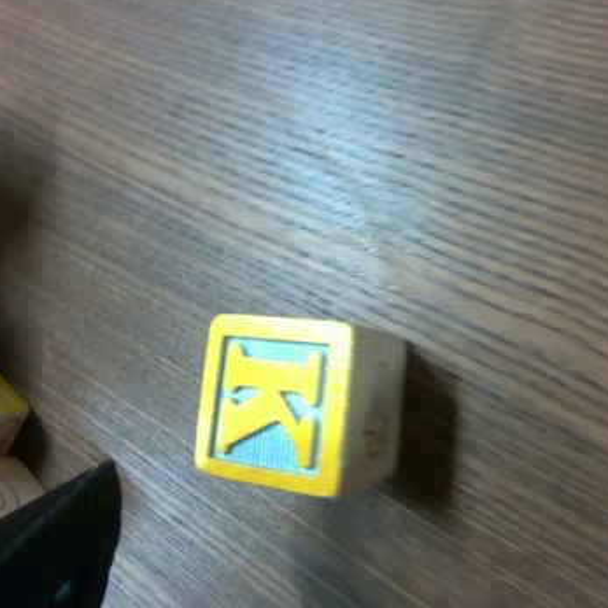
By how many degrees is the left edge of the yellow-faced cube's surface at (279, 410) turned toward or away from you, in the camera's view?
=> 29 deg away from me
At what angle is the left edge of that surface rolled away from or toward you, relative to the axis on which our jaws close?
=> 19 deg away from me
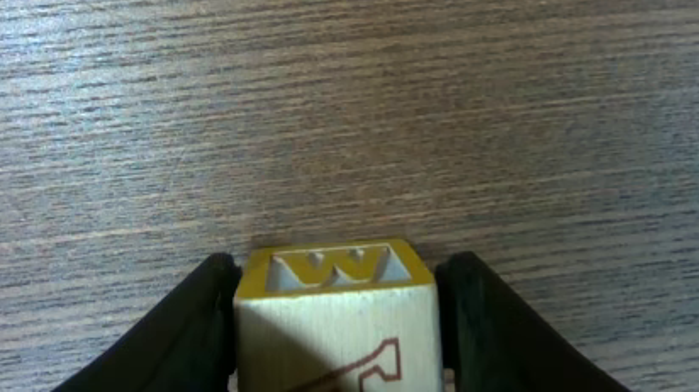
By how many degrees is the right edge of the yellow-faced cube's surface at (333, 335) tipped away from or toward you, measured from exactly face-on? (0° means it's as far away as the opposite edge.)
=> 1 deg away from me
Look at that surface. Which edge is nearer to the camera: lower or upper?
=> the upper edge
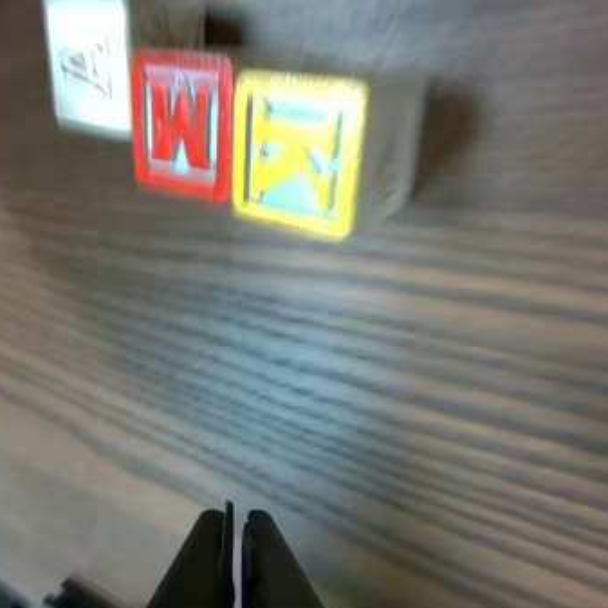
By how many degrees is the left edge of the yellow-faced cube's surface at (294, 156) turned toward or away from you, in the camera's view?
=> 31 deg away from me
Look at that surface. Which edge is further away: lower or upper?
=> the lower edge
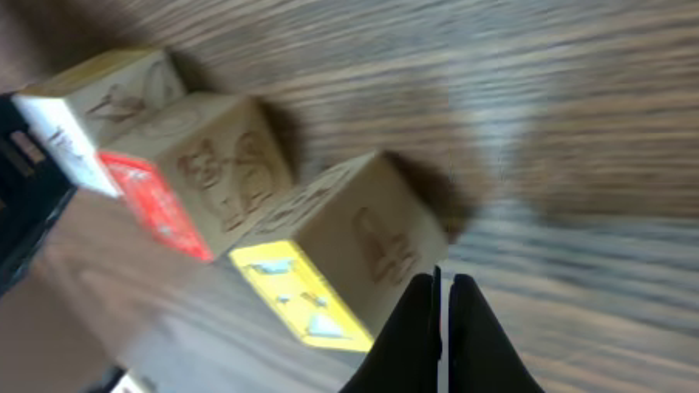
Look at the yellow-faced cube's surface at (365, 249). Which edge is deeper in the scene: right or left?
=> the right edge
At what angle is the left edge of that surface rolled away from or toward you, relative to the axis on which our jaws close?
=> 44 deg toward me
